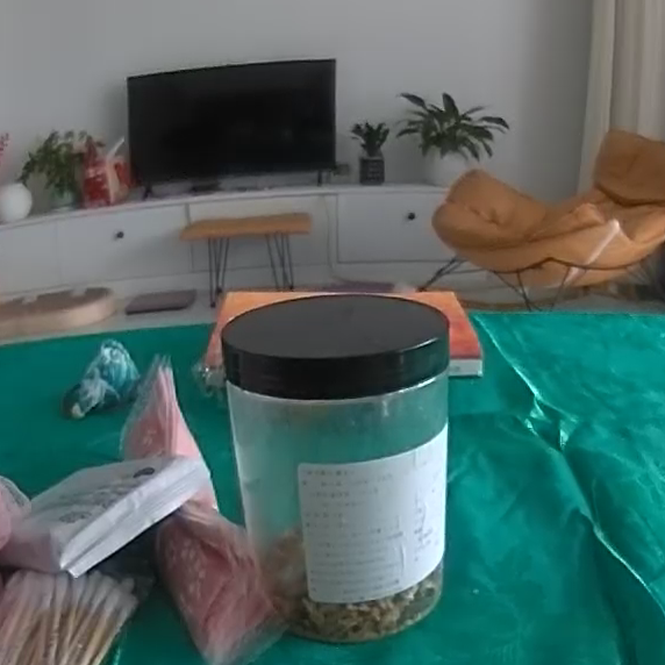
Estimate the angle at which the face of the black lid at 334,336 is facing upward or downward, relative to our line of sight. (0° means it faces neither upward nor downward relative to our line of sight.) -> 71° up
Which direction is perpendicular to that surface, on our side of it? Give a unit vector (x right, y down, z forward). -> (-0.05, -0.95, -0.31)
